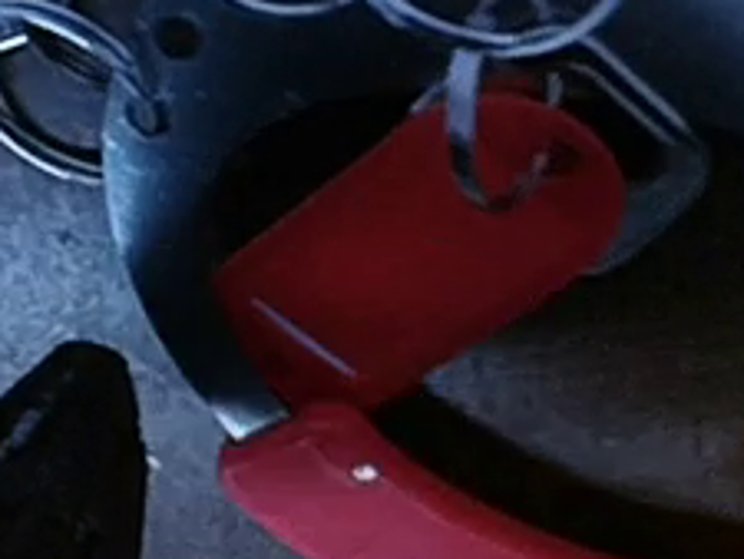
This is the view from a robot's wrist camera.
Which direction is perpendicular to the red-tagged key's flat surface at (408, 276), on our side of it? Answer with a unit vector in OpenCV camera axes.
x=-0.15, y=0.51, z=-0.85

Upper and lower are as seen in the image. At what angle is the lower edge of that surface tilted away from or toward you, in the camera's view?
away from me by 31 degrees

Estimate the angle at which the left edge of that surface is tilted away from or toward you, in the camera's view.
away from me by 8 degrees

